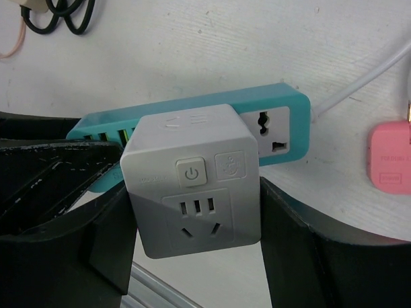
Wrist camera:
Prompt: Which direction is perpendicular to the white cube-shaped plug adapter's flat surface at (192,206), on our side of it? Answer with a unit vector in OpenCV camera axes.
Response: [0.05, 0.31, -0.95]

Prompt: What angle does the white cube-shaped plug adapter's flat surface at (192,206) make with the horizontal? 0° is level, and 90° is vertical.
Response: 26 degrees

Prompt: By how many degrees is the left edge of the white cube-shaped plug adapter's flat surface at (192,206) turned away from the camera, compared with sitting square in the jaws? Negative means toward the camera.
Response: -2

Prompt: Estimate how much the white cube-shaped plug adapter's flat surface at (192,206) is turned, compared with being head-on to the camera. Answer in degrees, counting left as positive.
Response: 0

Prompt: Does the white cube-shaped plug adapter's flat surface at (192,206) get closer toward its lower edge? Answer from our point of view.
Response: no

